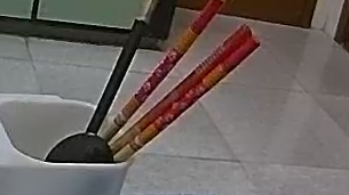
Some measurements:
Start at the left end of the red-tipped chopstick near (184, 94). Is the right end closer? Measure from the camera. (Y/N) Y
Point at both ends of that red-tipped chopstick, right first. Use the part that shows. (251, 29) and (114, 157)
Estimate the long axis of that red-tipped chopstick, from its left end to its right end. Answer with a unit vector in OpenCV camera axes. x=0.68, y=-0.61, z=-0.41
